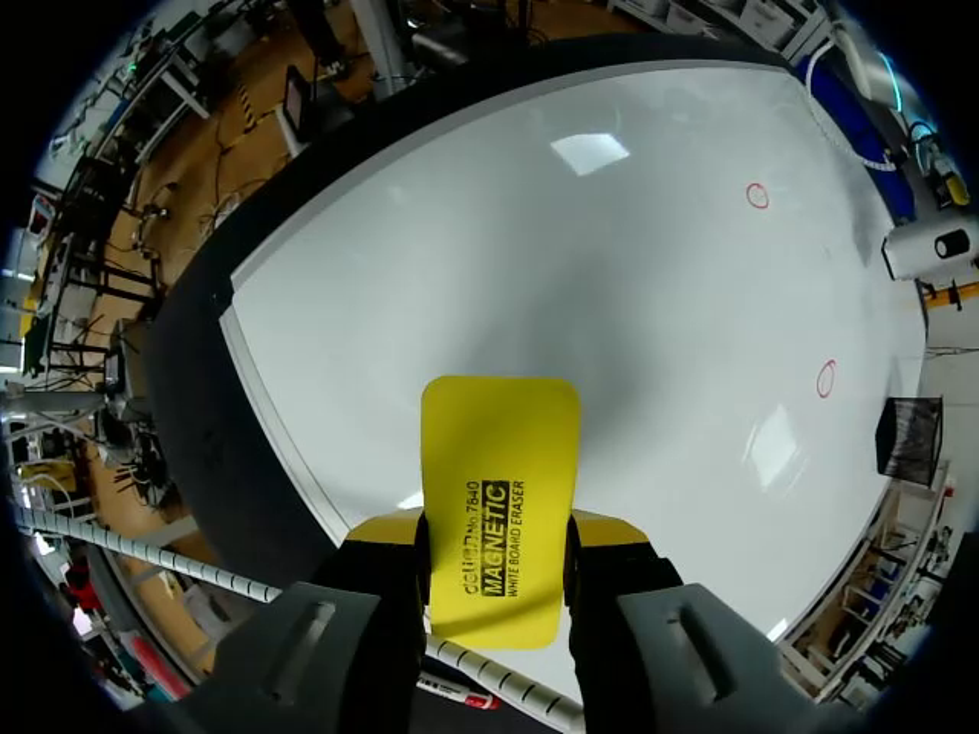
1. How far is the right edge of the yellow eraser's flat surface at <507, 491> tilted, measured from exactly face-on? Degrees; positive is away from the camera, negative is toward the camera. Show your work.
Normal (right, down, forward): x=0.00, y=-0.09, z=-1.00
Result: 3
